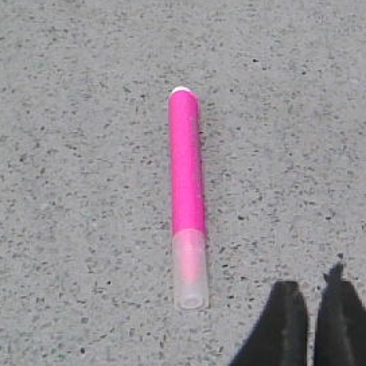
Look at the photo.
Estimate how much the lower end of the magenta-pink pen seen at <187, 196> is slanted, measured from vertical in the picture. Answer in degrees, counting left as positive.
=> -2
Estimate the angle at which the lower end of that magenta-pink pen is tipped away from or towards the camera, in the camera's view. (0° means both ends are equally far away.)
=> 36° towards.
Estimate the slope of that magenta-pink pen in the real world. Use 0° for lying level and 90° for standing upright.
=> 1°.
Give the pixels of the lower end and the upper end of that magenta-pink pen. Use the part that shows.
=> <190, 309> and <183, 86>
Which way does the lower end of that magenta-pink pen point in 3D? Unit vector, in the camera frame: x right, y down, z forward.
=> (0.03, 0.80, -0.59)
